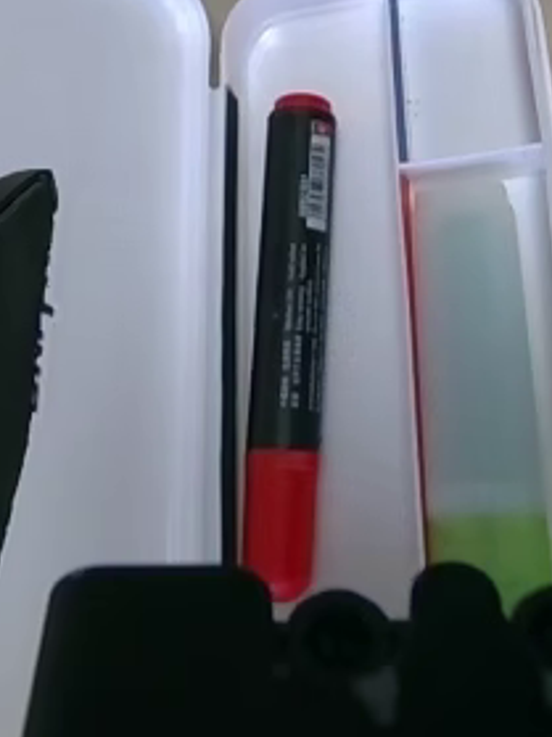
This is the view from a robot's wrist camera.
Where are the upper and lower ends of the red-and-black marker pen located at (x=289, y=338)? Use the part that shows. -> (x=302, y=93) and (x=275, y=600)
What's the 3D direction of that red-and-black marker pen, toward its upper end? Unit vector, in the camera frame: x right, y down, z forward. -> (0.06, -0.98, 0.21)
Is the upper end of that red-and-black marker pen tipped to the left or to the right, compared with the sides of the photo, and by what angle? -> right by 3 deg
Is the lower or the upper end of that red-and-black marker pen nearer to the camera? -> lower
